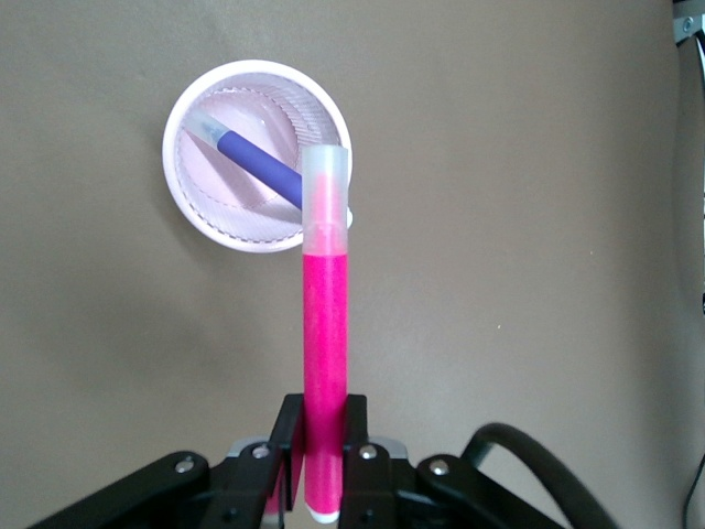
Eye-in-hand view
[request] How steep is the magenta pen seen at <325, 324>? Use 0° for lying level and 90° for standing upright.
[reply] 15°
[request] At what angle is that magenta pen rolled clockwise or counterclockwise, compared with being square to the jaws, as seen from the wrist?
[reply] CW by 1°
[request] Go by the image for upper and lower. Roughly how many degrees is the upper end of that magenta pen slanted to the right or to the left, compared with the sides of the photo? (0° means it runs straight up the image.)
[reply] 0°
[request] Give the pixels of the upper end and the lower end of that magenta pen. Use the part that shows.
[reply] <326, 145> and <325, 523>
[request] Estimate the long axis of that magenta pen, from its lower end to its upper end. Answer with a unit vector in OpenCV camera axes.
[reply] [0.01, -1.00, -0.04]
